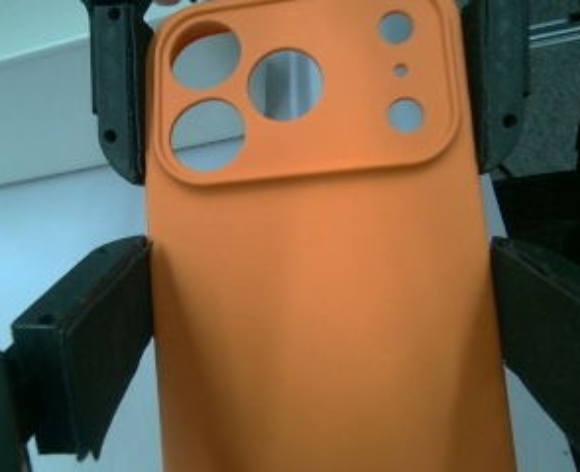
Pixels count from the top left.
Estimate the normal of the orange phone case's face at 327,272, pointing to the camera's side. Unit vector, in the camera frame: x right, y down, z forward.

(-0.06, -0.10, -0.99)

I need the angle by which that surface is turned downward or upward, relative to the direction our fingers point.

Upward by 23 degrees.

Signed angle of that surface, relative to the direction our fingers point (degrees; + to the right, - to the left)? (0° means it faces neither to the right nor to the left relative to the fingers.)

-7

